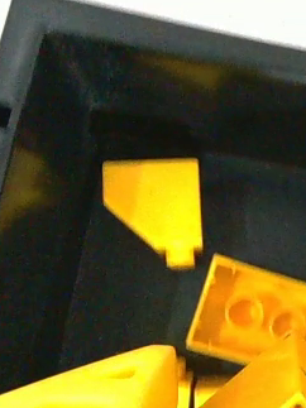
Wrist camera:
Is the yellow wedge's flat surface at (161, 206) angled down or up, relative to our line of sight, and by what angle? 8 degrees up
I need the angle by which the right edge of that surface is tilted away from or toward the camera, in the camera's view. 4 degrees toward
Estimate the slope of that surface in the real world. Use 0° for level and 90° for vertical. 5 degrees
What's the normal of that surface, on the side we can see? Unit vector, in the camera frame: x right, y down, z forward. (-0.09, -0.14, -0.99)
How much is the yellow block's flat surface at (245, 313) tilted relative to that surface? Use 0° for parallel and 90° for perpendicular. 5 degrees
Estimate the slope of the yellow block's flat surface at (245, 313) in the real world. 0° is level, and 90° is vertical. 1 degree
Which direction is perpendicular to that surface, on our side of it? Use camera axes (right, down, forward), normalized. (-0.14, -0.21, -0.97)
